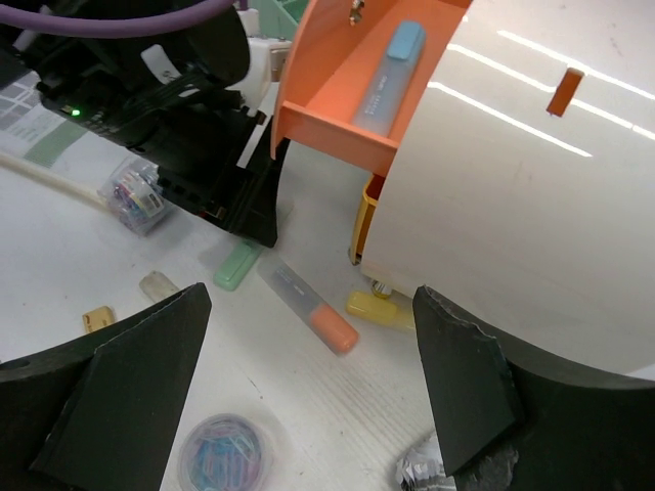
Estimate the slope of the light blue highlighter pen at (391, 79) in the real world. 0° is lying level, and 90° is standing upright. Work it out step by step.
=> Ends: lower (369, 131); upper (415, 21)
Axis, upper to lower (right, down, forward): (-0.34, 0.84, -0.42)
Up: (0.01, -0.49, -0.87)
Result: 3 deg.
